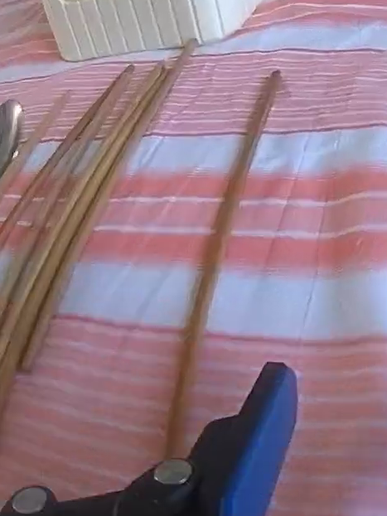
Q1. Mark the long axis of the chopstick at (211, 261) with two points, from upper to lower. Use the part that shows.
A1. (275, 69) and (166, 457)

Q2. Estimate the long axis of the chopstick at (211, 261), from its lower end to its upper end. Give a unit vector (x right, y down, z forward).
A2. [0.25, -0.77, 0.58]

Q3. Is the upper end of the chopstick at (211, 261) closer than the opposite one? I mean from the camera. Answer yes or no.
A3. No

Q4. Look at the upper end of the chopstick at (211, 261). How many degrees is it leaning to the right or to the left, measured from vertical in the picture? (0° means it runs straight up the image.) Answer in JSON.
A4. {"direction": "right", "degrees": 16}

